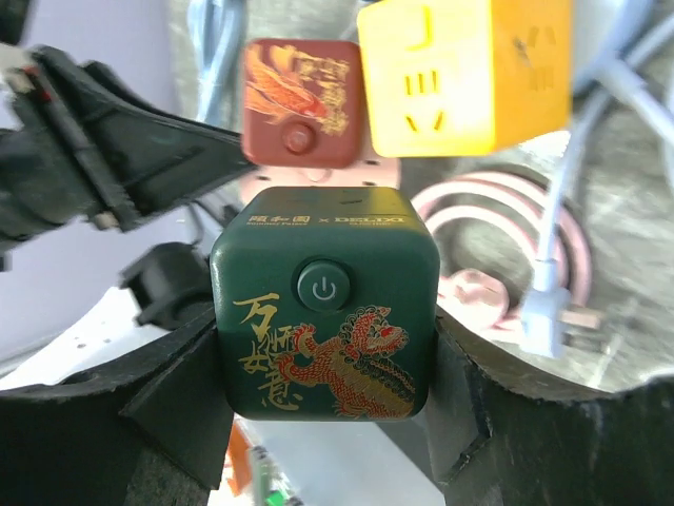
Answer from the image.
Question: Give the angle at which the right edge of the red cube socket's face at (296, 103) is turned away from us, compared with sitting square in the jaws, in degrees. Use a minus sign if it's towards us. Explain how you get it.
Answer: Normal (right, down, forward): [-0.04, 0.16, -0.99]
Line between the fingertips: [1.00, 0.00, -0.03]
Result: -1

